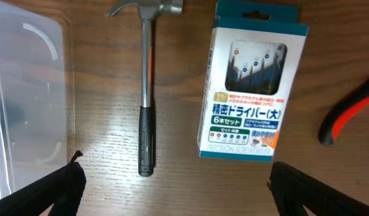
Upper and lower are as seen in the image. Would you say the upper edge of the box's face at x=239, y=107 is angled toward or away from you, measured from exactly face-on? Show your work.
Normal (right, down, forward): [0.02, 0.29, -0.96]
Result: toward me
